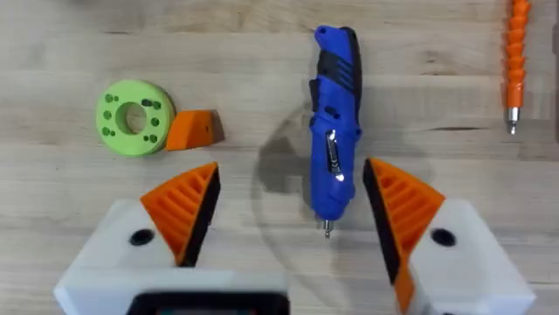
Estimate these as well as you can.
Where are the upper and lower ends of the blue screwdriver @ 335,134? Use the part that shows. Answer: 343,25 and 326,238
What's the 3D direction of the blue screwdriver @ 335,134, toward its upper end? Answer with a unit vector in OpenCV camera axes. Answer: [0.08, -1.00, -0.05]
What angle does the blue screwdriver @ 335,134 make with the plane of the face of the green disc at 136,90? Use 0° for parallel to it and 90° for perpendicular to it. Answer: 3°
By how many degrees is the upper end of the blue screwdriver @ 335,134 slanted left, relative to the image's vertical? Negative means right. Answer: -5
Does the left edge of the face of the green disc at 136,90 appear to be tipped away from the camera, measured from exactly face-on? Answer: yep
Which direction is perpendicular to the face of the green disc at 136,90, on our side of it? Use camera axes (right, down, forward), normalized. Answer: [-0.10, 0.10, -0.99]
